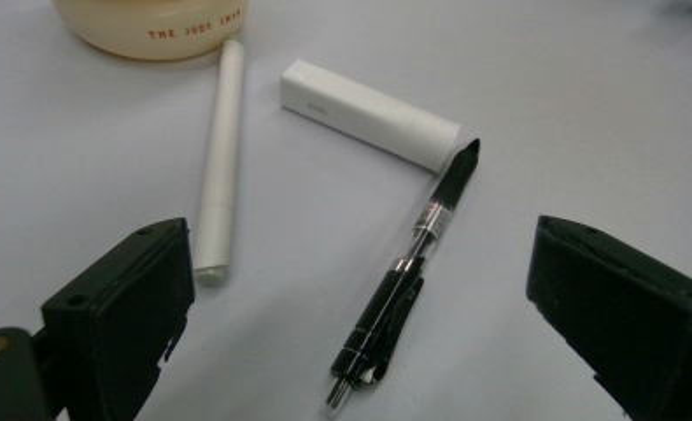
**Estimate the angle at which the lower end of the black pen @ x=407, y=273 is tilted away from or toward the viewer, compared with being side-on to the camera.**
37 degrees toward

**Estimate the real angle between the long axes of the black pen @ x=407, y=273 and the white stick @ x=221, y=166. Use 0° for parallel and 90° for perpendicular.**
34 degrees

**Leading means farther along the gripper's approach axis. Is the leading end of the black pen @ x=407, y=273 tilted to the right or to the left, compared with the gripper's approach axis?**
right

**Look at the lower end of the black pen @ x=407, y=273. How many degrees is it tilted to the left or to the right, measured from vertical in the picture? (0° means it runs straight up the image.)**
27 degrees left

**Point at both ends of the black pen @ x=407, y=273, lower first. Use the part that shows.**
x=336, y=413 and x=475, y=138

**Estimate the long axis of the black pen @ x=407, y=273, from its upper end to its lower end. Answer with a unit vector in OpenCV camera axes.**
[-0.47, 0.67, -0.57]

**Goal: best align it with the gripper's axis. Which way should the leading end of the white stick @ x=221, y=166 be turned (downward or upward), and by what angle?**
turn it 37 degrees down

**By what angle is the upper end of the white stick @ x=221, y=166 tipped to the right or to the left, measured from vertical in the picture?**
7 degrees right

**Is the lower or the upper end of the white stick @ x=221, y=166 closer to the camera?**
lower

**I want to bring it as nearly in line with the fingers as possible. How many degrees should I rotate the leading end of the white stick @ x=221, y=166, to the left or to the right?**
turn it 5 degrees right

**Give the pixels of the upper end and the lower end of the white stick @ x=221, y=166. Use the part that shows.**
x=235, y=39 and x=207, y=286

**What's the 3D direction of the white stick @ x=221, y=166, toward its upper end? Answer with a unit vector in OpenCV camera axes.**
[-0.11, -0.81, 0.58]

